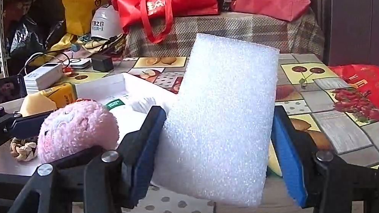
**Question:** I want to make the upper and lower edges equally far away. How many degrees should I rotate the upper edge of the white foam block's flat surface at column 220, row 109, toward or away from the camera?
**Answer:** Turn it 27° toward the camera

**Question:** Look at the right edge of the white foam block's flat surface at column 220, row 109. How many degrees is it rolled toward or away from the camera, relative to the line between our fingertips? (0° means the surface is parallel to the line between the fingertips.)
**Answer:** 6° toward the camera

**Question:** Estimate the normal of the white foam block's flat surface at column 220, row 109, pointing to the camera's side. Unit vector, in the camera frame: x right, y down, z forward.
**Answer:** (-0.20, -0.46, -0.87)

